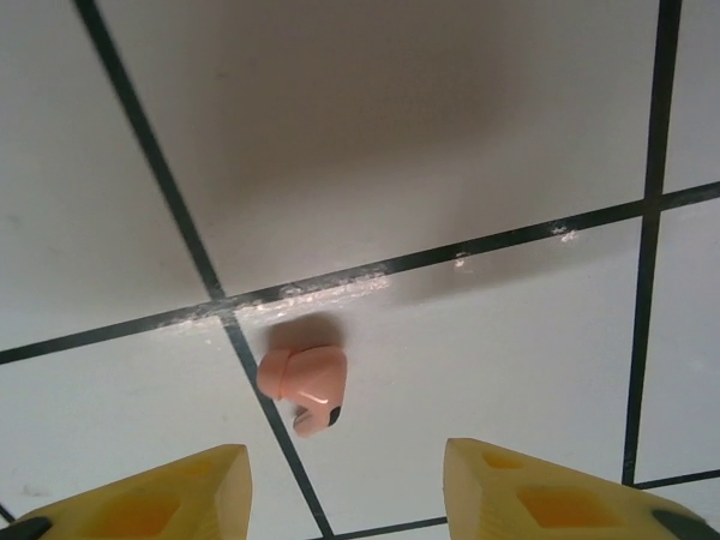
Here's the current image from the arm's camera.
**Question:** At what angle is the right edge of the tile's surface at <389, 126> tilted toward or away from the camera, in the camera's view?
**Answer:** 7° away.

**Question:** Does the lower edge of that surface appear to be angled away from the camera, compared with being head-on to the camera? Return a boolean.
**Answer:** True

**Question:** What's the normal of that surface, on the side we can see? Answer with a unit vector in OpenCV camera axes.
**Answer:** [0.06, 0.47, -0.88]

